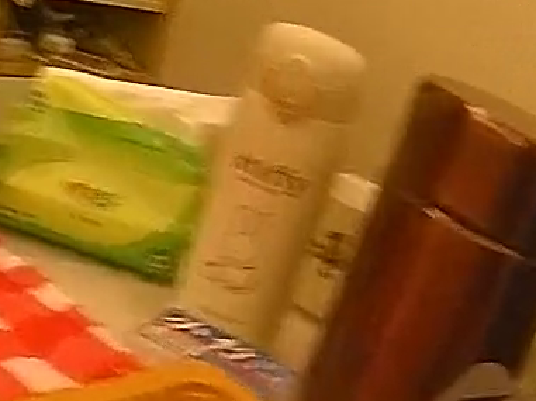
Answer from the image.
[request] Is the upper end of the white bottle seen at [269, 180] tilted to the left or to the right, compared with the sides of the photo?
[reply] To the right.
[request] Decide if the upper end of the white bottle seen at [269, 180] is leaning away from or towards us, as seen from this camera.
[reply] Towards us.
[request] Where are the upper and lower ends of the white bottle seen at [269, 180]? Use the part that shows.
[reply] [311, 29] and [221, 330]
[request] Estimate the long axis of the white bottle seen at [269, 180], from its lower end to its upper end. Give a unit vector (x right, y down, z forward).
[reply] x=0.31, y=-0.91, z=-0.29
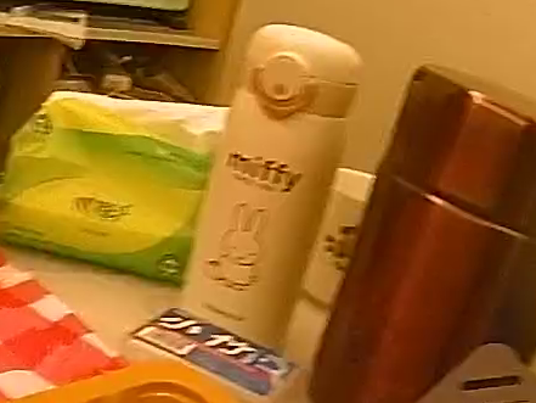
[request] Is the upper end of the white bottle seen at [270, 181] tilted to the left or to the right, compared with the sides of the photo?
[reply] To the right.
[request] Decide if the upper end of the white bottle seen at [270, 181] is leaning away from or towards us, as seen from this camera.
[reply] Towards us.
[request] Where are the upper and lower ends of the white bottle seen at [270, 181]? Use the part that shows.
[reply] [315, 31] and [225, 332]
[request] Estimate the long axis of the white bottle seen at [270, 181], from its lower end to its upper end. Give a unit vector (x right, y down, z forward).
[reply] x=0.28, y=-0.92, z=-0.29
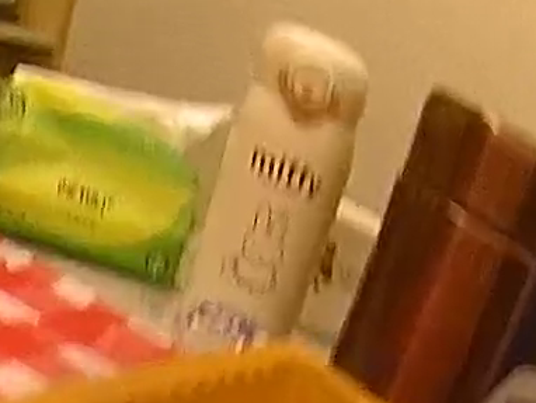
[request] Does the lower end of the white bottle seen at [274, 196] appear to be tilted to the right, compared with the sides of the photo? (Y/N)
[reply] N
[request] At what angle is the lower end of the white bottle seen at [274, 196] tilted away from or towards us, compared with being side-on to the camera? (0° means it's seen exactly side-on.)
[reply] Away from us by 10 degrees.
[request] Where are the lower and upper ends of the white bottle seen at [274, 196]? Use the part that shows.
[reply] [213, 357] and [325, 35]
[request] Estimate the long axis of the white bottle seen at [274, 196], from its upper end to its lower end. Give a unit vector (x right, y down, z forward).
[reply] x=-0.38, y=0.91, z=0.18
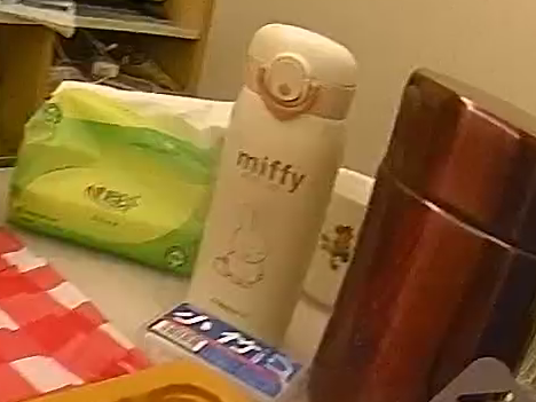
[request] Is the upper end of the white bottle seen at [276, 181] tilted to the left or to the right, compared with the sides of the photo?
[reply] To the right.
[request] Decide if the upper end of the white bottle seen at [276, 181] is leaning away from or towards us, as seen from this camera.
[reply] Towards us.
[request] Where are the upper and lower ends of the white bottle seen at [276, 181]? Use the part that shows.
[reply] [308, 30] and [236, 330]
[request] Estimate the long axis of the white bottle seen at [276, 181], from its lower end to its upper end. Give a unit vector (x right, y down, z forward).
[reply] x=0.26, y=-0.91, z=-0.32
